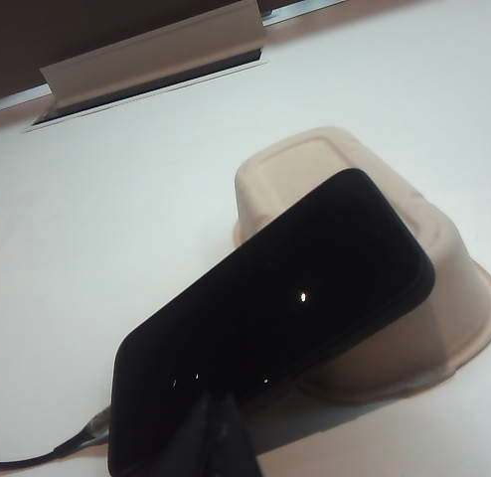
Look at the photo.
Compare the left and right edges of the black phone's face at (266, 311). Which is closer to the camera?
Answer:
Right.
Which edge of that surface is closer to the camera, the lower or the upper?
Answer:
Lower.
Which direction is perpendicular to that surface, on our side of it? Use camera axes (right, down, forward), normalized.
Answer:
x=-0.60, y=-0.52, z=-0.61
